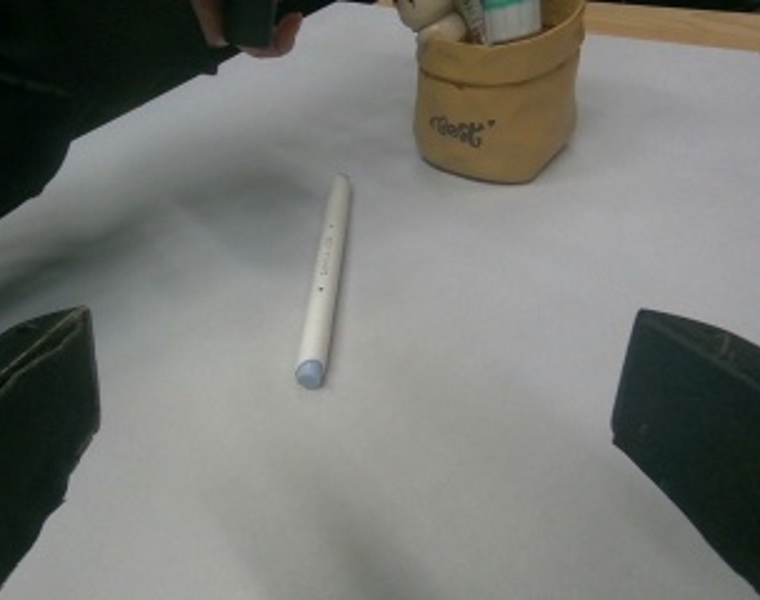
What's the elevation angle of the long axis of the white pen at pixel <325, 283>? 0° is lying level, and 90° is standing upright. 1°
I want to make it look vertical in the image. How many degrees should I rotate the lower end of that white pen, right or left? turn it 10° right
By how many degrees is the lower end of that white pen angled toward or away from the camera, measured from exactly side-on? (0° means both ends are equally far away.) 48° toward
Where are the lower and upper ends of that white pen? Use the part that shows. <307, 388> and <343, 176>
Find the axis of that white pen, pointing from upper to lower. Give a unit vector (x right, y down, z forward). x=-0.05, y=0.71, z=-0.70
